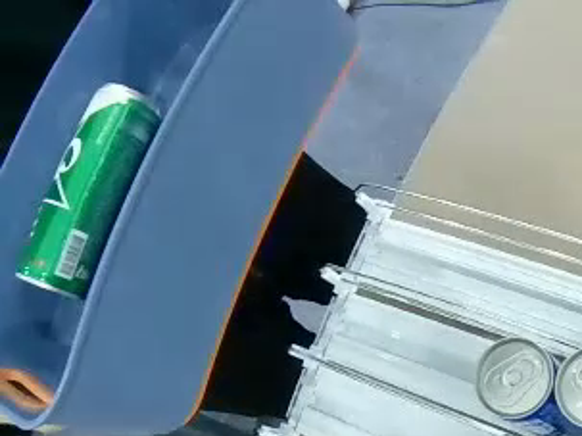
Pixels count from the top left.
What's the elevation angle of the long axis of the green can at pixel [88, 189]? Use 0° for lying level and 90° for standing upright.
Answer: 1°
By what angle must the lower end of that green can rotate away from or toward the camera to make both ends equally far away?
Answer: Turn it away from the camera by 7°
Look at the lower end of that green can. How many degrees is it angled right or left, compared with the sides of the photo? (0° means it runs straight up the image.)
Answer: Left by 23°
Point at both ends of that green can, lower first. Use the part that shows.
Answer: [50, 290] and [135, 91]
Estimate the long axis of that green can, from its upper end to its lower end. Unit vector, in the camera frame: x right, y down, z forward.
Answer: x=-0.38, y=0.91, z=-0.18
